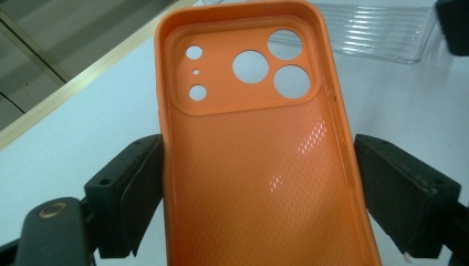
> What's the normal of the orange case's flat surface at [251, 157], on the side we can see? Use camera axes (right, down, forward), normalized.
[-0.01, -0.23, -0.97]
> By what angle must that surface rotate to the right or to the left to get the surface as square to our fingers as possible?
0 degrees
